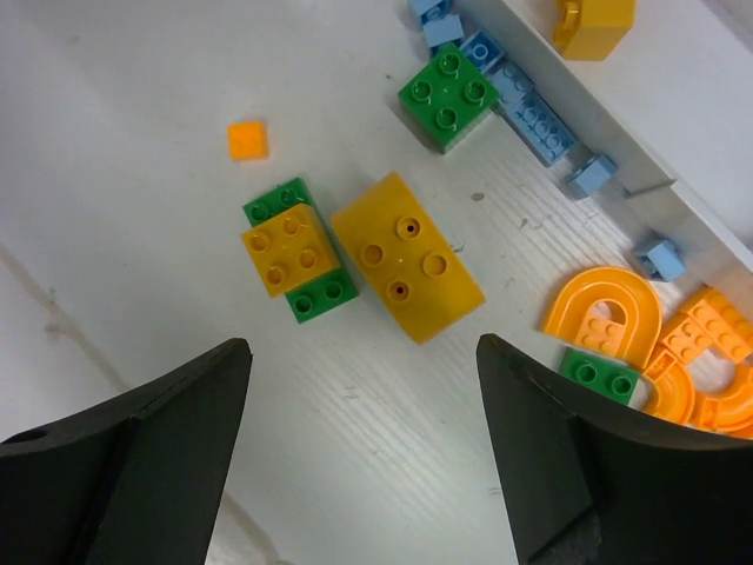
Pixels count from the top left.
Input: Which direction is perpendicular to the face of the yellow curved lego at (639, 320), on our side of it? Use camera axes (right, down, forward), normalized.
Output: x=-0.19, y=0.03, z=-0.98
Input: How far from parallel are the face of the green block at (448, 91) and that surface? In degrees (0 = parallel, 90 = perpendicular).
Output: 4 degrees
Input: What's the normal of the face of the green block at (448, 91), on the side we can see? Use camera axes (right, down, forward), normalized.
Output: x=-0.13, y=0.07, z=-0.99
